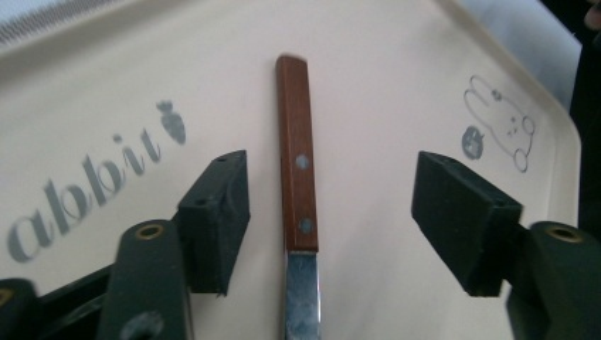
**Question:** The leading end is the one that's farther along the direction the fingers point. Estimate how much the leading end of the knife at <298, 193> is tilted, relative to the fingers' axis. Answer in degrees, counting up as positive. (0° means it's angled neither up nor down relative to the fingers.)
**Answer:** 52

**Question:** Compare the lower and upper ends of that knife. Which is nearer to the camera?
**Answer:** the lower end

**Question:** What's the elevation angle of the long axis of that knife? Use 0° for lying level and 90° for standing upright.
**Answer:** 2 deg

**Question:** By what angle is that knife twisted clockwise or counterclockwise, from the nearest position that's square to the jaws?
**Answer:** counterclockwise by 4 deg

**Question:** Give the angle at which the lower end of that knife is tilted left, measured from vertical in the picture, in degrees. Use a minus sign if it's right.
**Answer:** -3

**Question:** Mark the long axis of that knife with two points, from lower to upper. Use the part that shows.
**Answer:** <305, 339> and <291, 55>

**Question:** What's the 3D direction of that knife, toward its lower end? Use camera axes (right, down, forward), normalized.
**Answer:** x=0.05, y=0.94, z=-0.34

